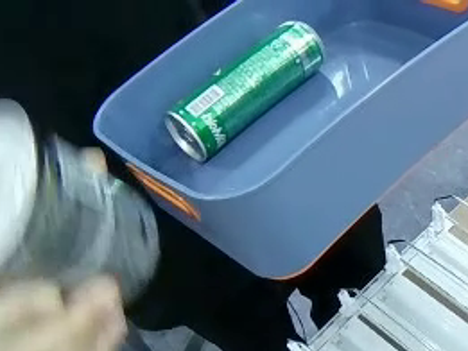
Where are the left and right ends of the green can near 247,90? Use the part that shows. 179,146 and 319,37
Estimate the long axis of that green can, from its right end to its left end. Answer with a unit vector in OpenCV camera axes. (-0.71, 0.64, -0.29)
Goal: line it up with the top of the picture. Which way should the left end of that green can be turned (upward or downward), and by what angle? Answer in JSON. {"turn": "up", "degrees": 38}
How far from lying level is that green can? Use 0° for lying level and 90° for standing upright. 2°
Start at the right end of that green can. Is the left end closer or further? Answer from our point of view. closer
